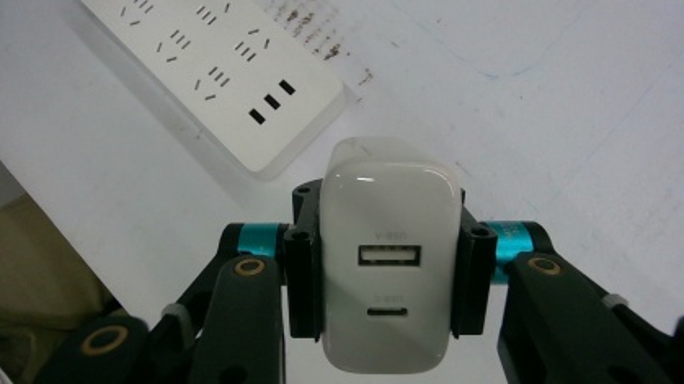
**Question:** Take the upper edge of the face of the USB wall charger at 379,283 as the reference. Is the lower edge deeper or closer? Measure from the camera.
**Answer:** Deeper

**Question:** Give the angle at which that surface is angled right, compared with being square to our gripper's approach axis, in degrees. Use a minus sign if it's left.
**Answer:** -1

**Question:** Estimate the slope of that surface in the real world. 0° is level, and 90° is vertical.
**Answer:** 24°

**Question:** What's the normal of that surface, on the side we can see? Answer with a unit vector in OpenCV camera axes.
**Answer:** [-0.01, 0.25, -0.97]

